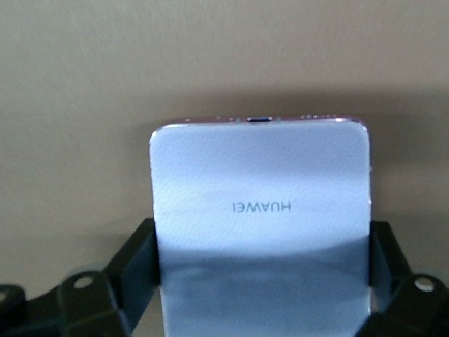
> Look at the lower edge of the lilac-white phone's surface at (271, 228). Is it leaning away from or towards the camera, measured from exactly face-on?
Away.
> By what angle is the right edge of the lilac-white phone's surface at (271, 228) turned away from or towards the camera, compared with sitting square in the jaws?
Away by 2 degrees.
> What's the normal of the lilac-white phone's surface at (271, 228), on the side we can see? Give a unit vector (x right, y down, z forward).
x=-0.14, y=0.28, z=-0.95
